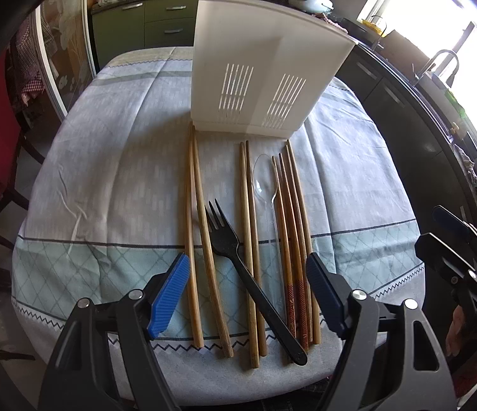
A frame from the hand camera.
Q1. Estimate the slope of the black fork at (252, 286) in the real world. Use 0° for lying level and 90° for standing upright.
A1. 14 degrees.

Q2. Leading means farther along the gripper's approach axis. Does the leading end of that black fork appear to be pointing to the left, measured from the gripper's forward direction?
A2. Yes.

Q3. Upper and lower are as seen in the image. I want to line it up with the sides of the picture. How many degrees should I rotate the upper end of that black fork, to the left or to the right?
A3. Turn it 31 degrees to the right.

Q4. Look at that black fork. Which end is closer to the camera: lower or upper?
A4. The lower end.

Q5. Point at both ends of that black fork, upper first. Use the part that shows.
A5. (205, 203) and (303, 365)

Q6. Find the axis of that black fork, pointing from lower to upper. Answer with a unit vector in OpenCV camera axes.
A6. (-0.47, -0.73, 0.49)

